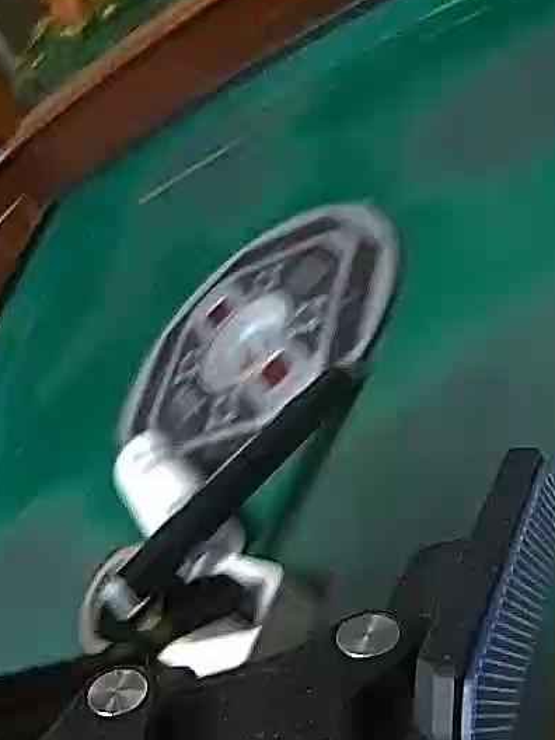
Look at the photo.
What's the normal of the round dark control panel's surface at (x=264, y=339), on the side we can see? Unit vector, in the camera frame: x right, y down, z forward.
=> [-0.62, -0.60, -0.50]
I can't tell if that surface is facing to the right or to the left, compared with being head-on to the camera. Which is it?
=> left
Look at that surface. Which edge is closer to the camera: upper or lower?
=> lower
